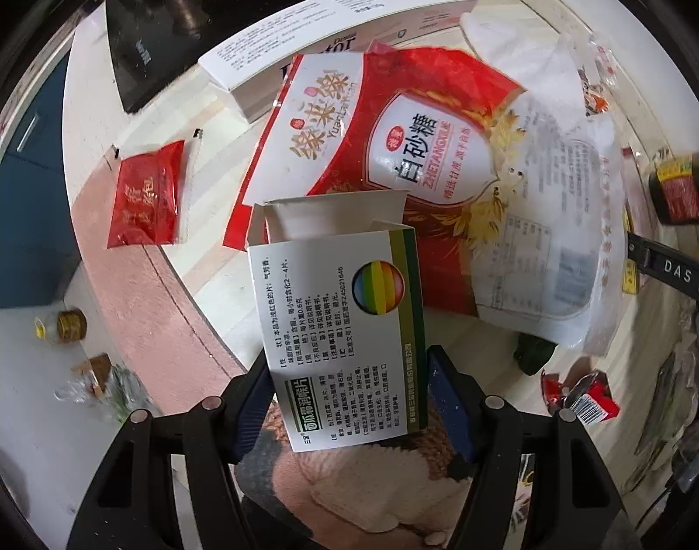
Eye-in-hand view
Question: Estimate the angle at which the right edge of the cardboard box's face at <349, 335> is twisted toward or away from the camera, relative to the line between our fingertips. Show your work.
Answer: Normal (right, down, forward): [0.15, 0.06, -0.99]
Line between the fingertips: [1.00, 0.01, 0.01]
Result: 8° away

